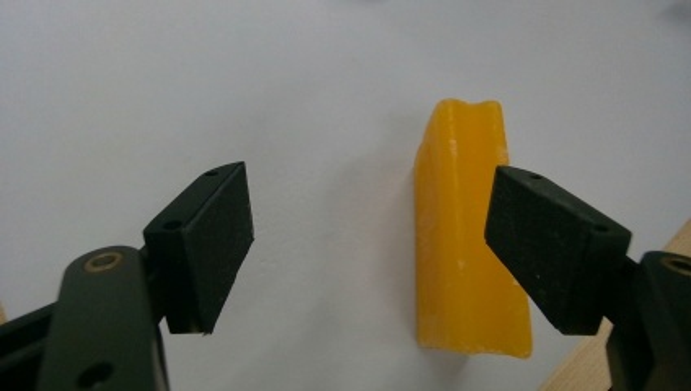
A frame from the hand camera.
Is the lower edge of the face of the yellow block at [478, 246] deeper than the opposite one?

no

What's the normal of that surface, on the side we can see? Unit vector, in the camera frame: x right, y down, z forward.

x=-0.04, y=-0.32, z=-0.95

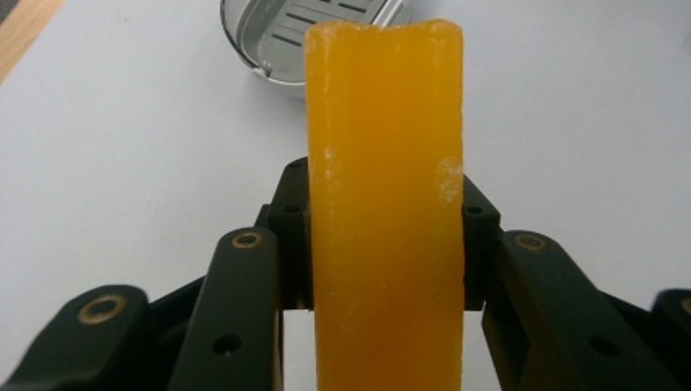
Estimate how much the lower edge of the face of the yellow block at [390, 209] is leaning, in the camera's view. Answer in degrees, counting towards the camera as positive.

-6

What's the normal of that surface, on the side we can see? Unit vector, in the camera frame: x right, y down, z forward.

x=0.04, y=0.07, z=-1.00

